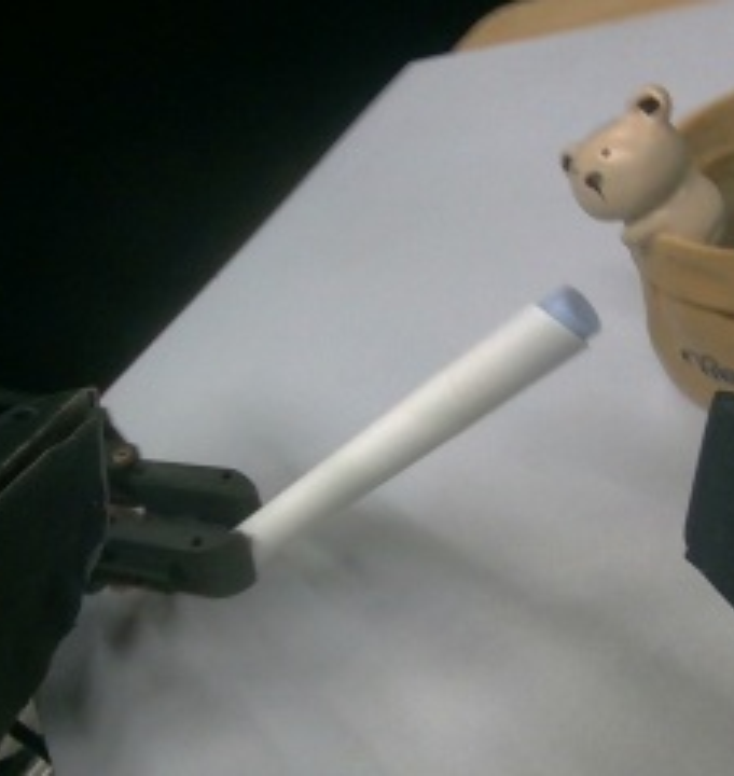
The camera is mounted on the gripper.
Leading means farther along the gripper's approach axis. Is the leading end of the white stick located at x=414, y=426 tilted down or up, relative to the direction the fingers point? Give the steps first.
Ends: left x=246, y=546; right x=588, y=302
Axis, right to left (right, down, forward): x=-0.61, y=0.51, z=0.61
Fingers: x=-0.06, y=-0.31, z=0.95
Result: down
